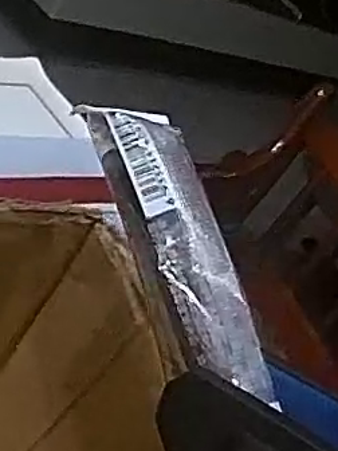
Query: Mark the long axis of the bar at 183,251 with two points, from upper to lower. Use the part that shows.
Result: 110,93 and 241,414
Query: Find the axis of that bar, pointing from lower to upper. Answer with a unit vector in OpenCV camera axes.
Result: (-0.43, -0.89, 0.17)
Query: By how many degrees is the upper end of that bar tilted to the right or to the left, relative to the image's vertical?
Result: 22 degrees left
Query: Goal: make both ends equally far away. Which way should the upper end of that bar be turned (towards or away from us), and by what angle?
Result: turn it 8 degrees towards us
